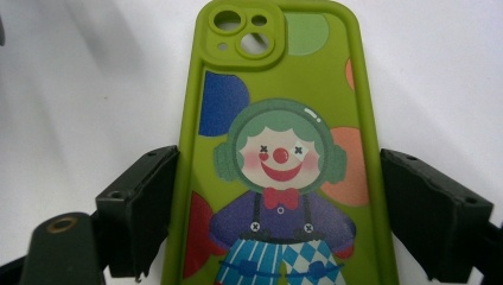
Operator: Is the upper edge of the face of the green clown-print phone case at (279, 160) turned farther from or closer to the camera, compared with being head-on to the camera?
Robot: Farther.
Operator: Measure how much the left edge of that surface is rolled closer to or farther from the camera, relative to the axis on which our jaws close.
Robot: Farther by 1°.
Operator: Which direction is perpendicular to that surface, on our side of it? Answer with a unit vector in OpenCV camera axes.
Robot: [0.00, -0.35, -0.94]
